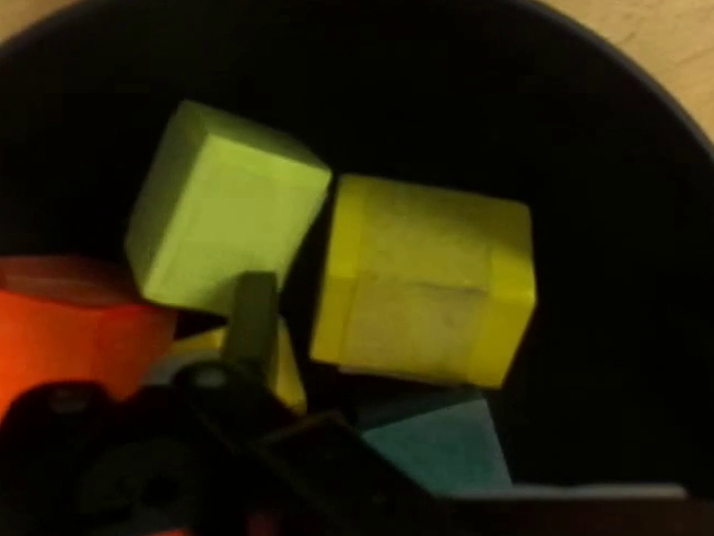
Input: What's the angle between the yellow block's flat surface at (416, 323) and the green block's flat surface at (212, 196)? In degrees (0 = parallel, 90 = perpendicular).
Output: 22 degrees
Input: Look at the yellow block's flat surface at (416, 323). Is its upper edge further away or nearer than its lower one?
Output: nearer
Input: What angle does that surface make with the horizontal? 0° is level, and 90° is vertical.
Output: 19 degrees
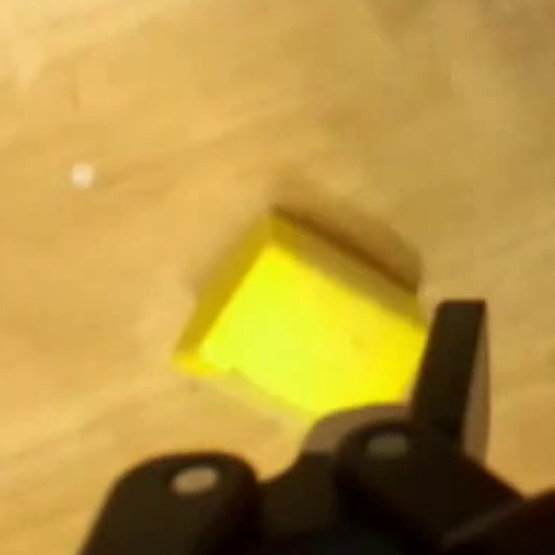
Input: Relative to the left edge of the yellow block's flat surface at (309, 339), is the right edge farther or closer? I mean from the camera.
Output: farther
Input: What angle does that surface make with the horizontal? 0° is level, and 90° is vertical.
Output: 31 degrees
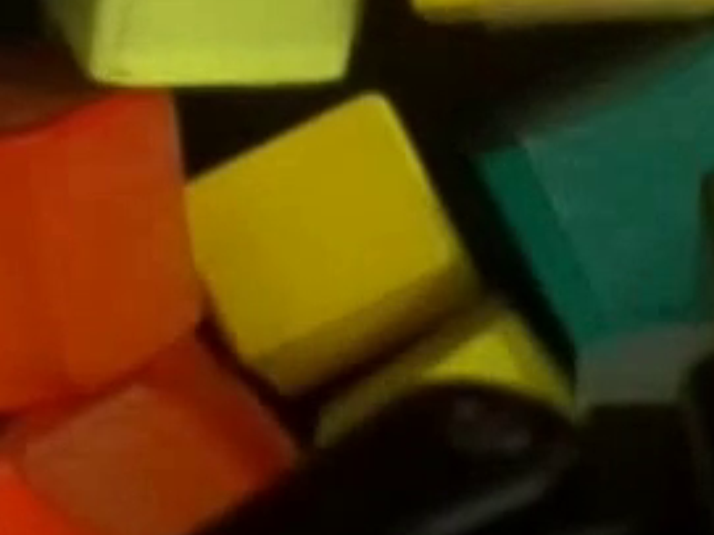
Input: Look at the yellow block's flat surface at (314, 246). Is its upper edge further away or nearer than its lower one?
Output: nearer
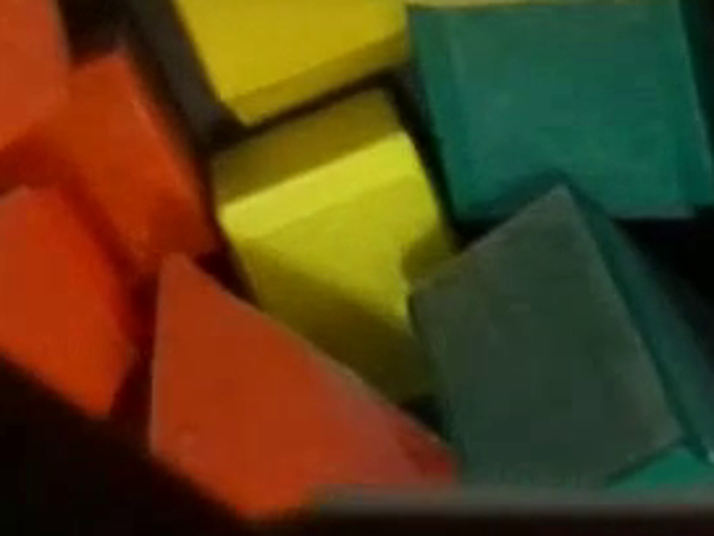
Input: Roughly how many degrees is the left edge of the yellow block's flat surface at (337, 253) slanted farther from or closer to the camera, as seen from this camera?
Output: closer to the camera by 4 degrees
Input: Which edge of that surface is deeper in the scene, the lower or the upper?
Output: the lower edge
